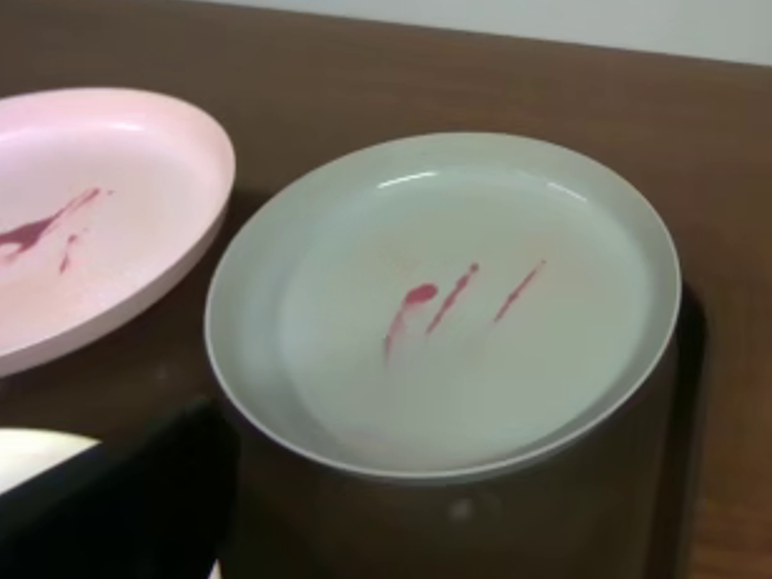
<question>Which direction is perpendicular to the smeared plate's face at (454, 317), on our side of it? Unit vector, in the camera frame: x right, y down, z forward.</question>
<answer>(-0.15, -0.65, -0.75)</answer>
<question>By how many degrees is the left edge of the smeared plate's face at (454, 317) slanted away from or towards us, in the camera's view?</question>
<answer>away from us by 7°</answer>
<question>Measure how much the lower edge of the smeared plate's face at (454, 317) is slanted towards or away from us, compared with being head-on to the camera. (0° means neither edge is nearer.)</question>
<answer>towards us by 39°</answer>
